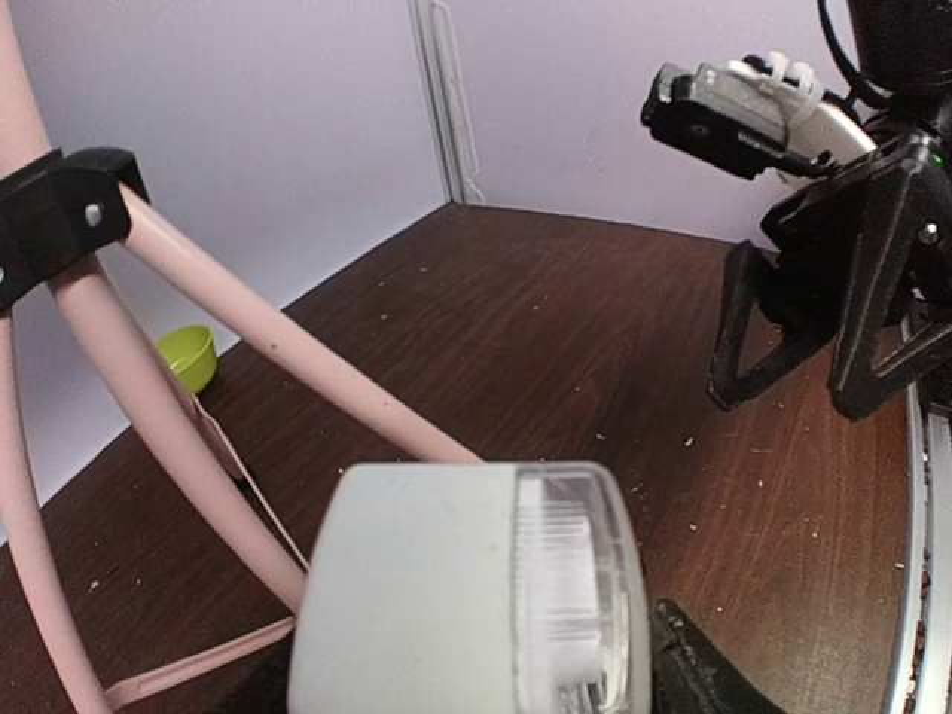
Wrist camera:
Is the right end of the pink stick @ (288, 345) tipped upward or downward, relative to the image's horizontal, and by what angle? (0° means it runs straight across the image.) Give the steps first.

Ends: right (470, 473); left (113, 205)
Result: Down by 37 deg

